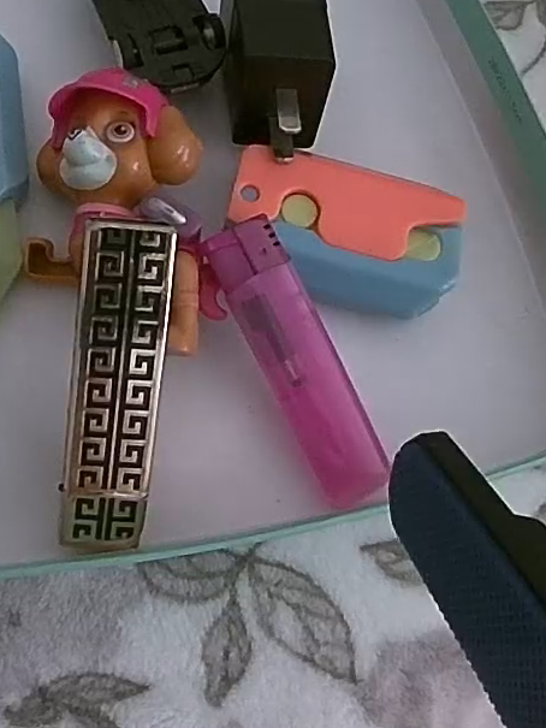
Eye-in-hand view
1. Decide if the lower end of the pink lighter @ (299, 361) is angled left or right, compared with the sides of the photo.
right
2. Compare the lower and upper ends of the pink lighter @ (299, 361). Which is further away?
the lower end
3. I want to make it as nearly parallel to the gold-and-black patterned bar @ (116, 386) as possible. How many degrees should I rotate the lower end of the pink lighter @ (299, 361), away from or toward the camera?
turn it toward the camera by 3°
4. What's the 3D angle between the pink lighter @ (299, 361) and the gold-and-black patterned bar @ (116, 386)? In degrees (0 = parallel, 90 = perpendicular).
34°
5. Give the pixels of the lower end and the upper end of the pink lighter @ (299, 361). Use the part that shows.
(365, 499) and (229, 224)
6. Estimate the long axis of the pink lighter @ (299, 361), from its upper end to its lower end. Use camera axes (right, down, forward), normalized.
x=0.45, y=0.88, z=0.16
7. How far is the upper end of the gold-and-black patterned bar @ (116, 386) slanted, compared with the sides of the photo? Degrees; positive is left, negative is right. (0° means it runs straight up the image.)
-7
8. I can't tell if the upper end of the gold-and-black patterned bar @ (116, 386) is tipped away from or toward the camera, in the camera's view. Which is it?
toward the camera
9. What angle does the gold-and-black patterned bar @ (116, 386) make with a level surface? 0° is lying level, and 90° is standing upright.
24°
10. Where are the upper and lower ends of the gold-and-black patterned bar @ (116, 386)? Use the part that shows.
(135, 220) and (95, 551)
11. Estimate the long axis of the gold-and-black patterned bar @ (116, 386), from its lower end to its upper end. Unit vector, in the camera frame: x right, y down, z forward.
x=0.12, y=-0.98, z=-0.12
